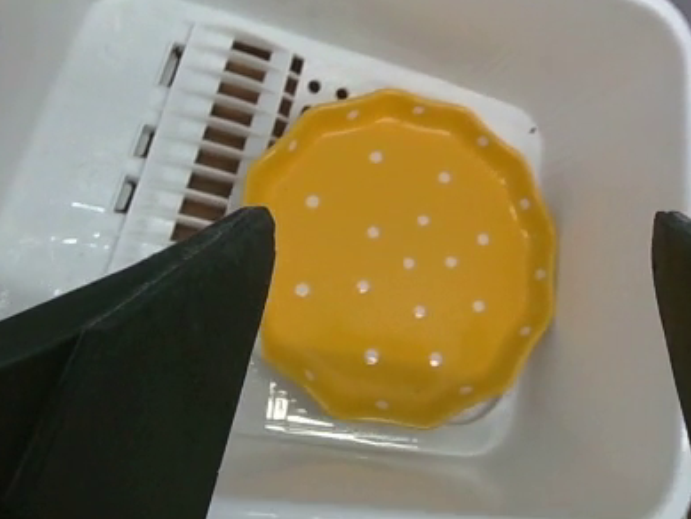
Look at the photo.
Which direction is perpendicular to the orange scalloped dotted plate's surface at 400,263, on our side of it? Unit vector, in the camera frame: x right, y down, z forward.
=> (0.19, -0.17, -0.97)
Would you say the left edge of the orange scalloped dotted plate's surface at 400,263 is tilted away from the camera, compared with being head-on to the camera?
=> nope
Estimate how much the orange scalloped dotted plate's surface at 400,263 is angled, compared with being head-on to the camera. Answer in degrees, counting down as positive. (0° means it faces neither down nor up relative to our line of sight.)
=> -10
